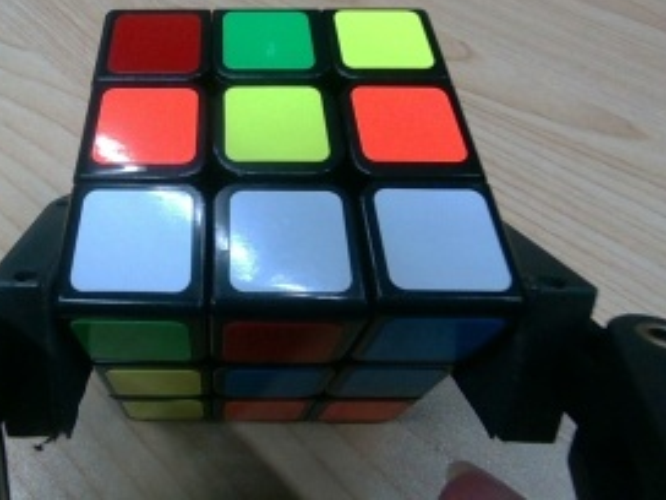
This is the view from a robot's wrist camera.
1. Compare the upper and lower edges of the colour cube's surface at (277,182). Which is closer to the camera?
Lower.
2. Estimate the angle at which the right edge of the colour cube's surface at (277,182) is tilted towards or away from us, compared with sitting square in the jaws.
Towards by 1°.
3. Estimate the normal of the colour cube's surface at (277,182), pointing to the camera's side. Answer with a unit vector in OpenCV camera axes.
(0.19, -0.48, -0.86)
